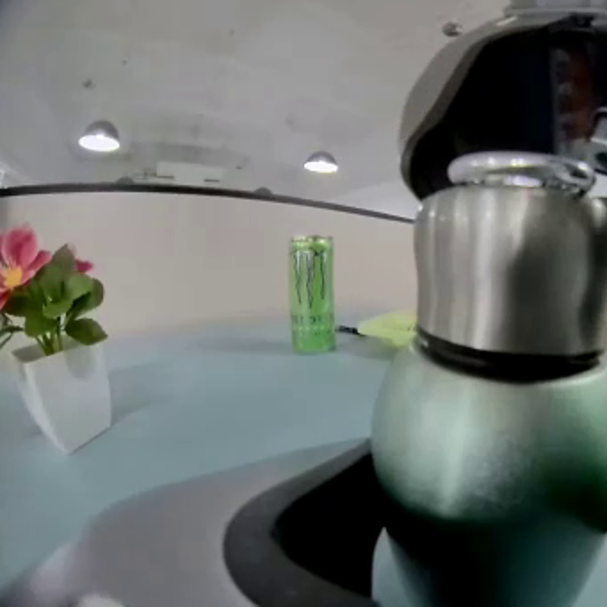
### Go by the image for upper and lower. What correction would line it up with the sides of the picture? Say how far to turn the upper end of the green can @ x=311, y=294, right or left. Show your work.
Ends: upper x=310, y=235; lower x=315, y=352
Result: turn it 2 degrees right

